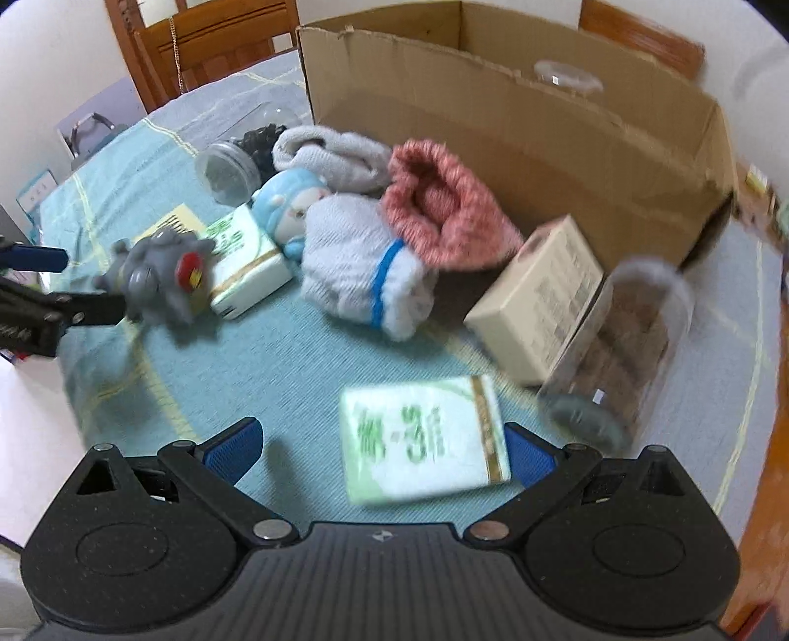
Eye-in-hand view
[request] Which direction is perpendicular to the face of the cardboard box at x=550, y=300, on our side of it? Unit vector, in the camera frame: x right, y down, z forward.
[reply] [0.44, -0.12, -0.89]
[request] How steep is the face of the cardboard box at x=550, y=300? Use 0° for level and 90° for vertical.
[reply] 36 deg.
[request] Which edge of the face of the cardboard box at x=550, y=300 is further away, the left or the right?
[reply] Right.
